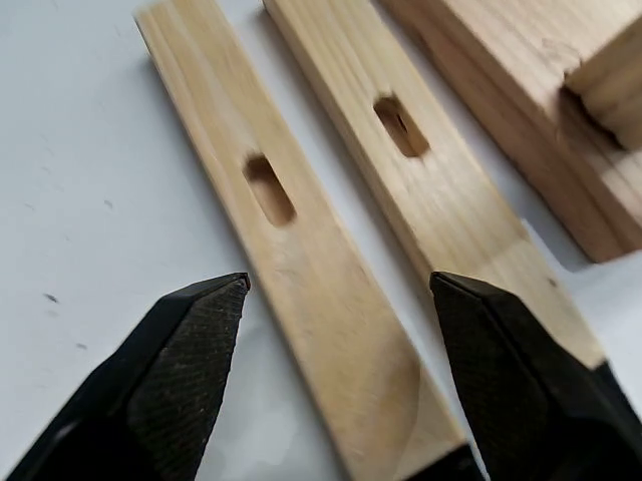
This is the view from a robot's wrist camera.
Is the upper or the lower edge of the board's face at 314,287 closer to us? Lower
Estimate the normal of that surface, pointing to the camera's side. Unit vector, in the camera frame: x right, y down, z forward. x=-0.04, y=-0.32, z=-0.95
